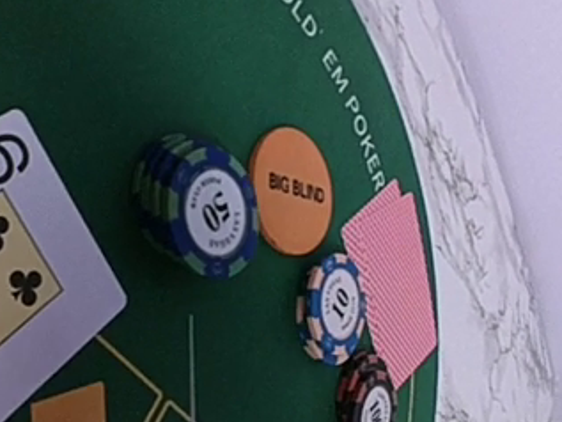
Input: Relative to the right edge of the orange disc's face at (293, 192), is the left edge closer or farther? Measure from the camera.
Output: Closer
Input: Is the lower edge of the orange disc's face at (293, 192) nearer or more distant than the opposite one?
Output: Nearer
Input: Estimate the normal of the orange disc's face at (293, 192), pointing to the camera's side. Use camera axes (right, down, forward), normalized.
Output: (0.78, -0.09, -0.61)
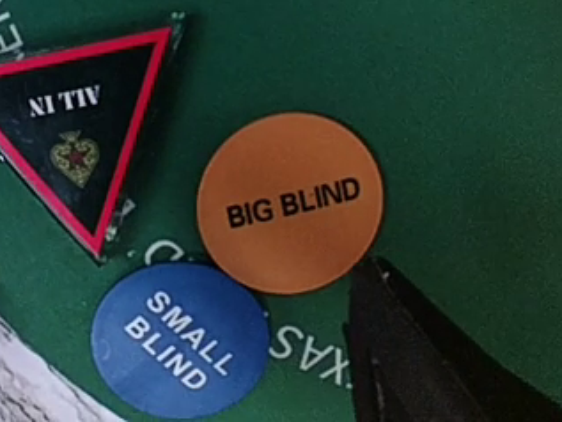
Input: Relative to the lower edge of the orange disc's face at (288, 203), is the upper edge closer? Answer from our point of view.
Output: Yes
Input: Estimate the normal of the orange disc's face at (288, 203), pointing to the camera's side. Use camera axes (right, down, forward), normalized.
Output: (0.10, 0.20, -0.98)
